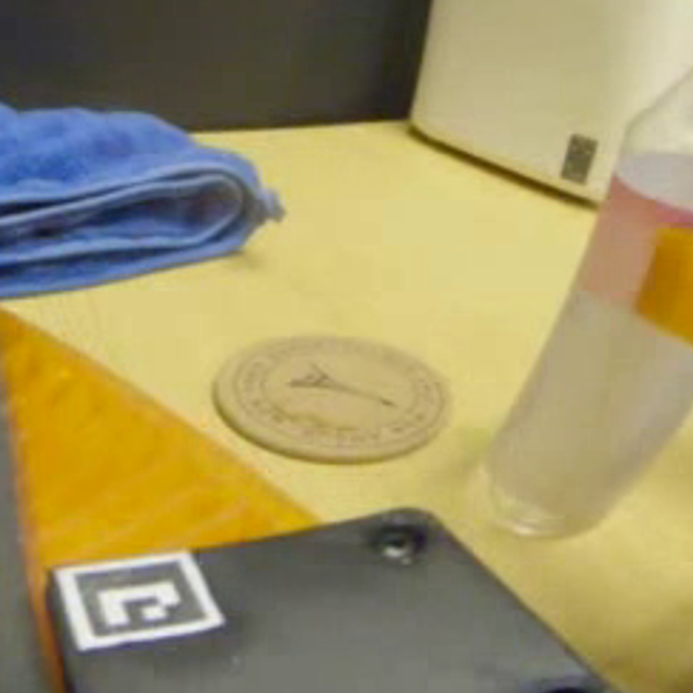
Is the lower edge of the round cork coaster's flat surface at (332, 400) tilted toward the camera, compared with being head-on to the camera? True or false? true
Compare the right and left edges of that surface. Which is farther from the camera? right
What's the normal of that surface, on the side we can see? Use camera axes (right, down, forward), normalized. [0.20, -0.82, -0.54]
